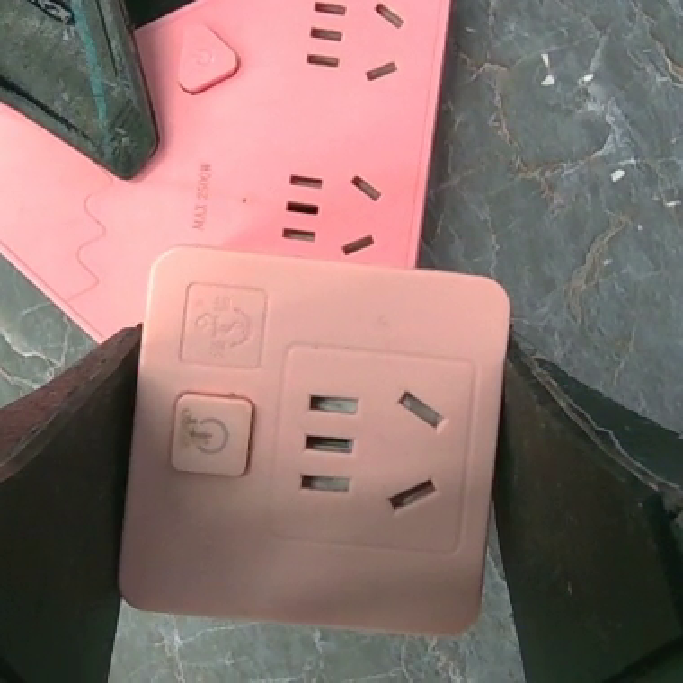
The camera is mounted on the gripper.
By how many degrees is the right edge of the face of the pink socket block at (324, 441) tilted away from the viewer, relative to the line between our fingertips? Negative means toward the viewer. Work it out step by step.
Normal (right, down, forward): x=0.06, y=0.07, z=-1.00
Line between the fingertips: x=1.00, y=0.00, z=0.02
Result: 2

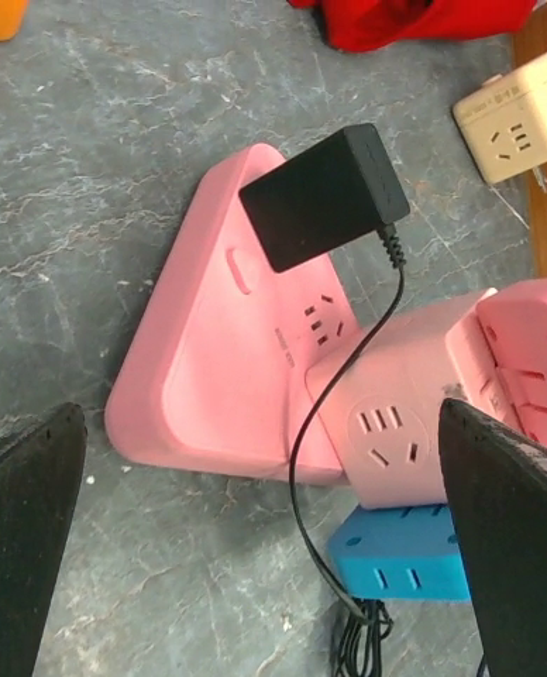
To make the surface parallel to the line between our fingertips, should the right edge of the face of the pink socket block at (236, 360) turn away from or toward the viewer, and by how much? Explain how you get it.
Normal (right, down, forward): x=0.70, y=-0.25, z=-0.67
Line between the fingertips: x=1.00, y=-0.01, z=0.01
Result: Turn it toward the viewer by 44°

